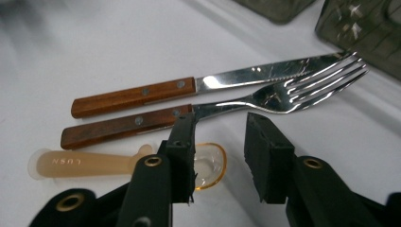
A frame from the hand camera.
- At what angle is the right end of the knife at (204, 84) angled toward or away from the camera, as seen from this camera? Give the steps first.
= Ends: right (348, 58); left (70, 109)
Axis, left to right (right, down, forward): [0.98, -0.17, -0.08]
Result: 3° toward
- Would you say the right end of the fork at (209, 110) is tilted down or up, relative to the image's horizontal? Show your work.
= Ends: right (369, 79); left (59, 138)
Result: up
